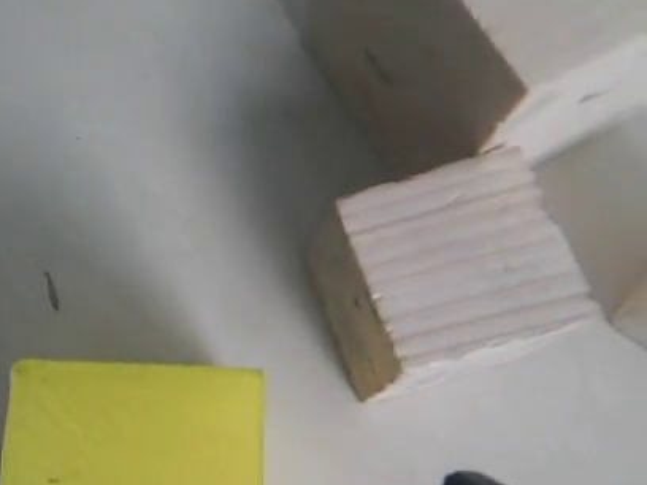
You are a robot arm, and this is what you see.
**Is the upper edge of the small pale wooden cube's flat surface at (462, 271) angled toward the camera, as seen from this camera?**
No.

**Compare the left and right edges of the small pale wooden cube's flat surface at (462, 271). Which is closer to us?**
Left.

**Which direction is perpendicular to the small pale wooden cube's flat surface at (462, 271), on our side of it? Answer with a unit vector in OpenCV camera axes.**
(0.11, -0.36, -0.93)

